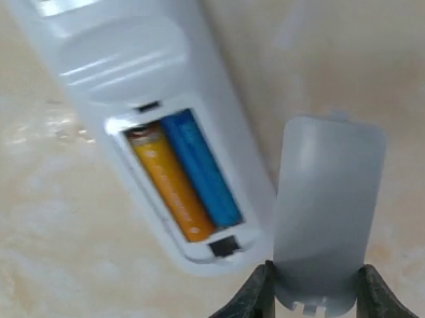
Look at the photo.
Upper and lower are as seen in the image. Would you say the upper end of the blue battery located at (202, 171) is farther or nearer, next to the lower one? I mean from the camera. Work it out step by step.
Ends: upper (173, 114); lower (231, 227)
Axis, lower to upper (right, down, forward): [-0.37, -0.81, -0.46]
Result: nearer
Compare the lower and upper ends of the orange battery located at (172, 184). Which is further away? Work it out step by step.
Ends: upper (138, 126); lower (204, 239)
Axis, lower to upper (right, down, forward): [-0.37, -0.79, -0.48]
Result: lower
